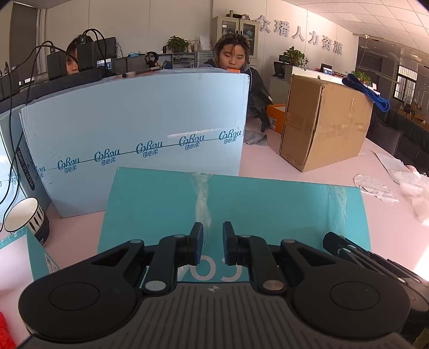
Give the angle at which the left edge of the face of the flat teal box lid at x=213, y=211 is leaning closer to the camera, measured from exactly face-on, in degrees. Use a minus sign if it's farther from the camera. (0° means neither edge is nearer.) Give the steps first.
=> Normal (right, down, forward): (0.05, -0.52, -0.85)
Result: 3
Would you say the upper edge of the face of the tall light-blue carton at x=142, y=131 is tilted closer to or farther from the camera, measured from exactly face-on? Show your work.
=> Normal (right, down, forward): (0.36, 0.53, -0.77)
Result: closer
